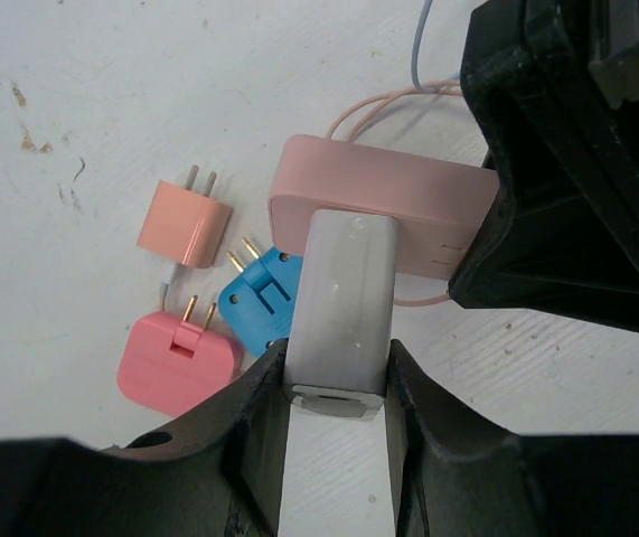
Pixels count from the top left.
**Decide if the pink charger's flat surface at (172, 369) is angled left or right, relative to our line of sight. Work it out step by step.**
Normal (right, down, forward): x=-0.14, y=0.04, z=-0.99
Result: left

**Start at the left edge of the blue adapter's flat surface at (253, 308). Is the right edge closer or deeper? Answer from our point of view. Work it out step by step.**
Normal (right, down, forward): x=-0.18, y=-0.07, z=-0.98
Result: closer

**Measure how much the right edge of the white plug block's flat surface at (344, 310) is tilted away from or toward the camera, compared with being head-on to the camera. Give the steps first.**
Normal (right, down, forward): x=-0.05, y=-0.45, z=-0.89
Result: 0 degrees

